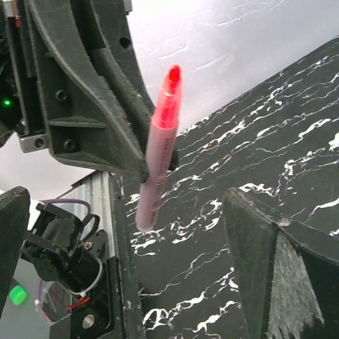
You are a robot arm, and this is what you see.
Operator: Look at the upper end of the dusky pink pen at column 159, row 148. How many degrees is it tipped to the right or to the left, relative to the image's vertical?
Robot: to the right by 11 degrees
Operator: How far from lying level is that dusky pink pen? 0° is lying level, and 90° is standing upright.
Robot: 51 degrees
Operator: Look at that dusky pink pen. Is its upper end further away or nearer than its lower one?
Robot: nearer
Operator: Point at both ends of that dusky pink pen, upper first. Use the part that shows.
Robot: column 175, row 65 and column 144, row 231
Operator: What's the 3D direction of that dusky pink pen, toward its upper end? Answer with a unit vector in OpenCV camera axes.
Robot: (0.16, -0.67, -0.73)
